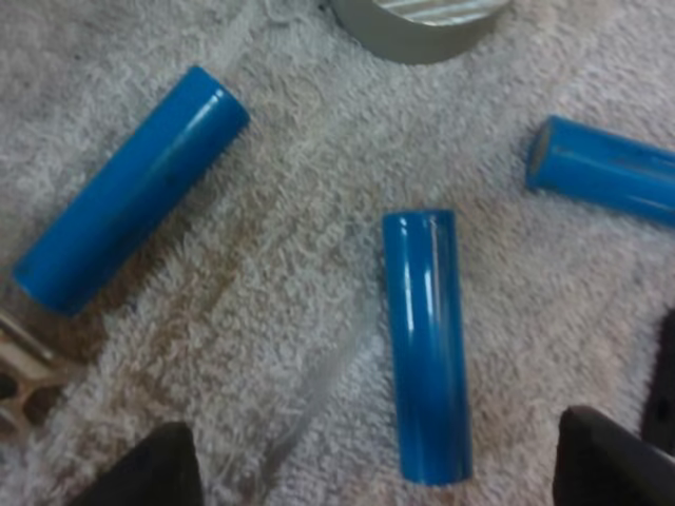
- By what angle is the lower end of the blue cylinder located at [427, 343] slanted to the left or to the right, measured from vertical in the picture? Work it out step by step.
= Ends: lower [440, 485]; upper [414, 211]
Result: right by 5 degrees
